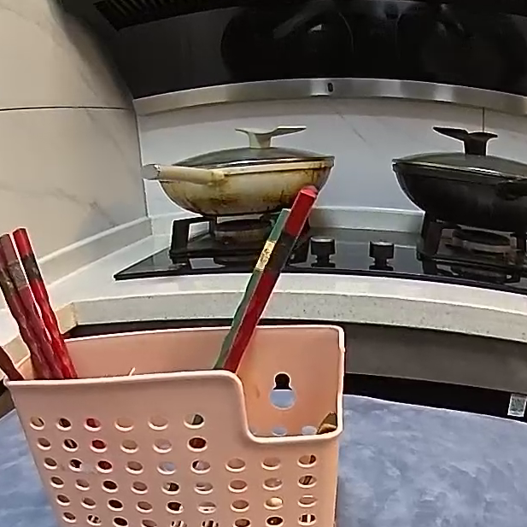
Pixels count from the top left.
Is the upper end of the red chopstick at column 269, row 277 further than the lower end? no
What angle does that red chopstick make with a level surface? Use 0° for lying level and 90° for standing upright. 64°
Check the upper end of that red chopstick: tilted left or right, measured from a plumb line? right
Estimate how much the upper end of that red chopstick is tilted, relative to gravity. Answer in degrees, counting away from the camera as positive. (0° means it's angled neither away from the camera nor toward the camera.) -11
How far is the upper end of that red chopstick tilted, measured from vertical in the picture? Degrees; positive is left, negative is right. -25
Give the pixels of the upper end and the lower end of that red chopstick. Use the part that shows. column 313, row 186 and column 227, row 370
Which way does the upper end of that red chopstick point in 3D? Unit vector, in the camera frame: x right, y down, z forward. [0.36, -0.86, -0.36]
